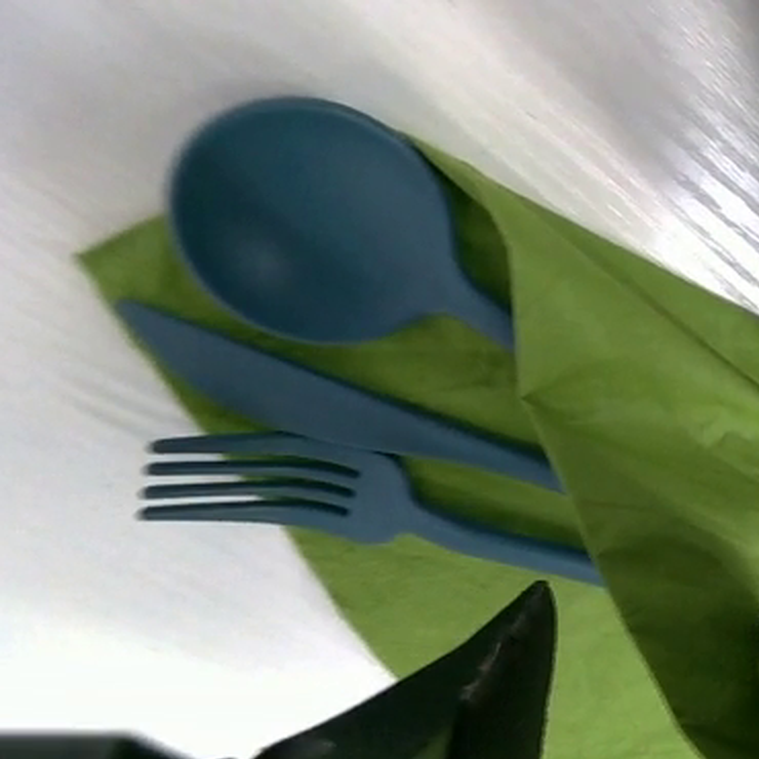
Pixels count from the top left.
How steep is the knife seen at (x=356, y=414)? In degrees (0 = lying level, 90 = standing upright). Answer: 2 deg
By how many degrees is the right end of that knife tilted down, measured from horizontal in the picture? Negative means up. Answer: 18
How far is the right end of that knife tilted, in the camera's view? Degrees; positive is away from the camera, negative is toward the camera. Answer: -4
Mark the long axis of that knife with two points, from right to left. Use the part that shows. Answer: (x=564, y=480) and (x=105, y=335)
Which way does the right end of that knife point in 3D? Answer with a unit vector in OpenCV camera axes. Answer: x=0.95, y=0.31, z=-0.06
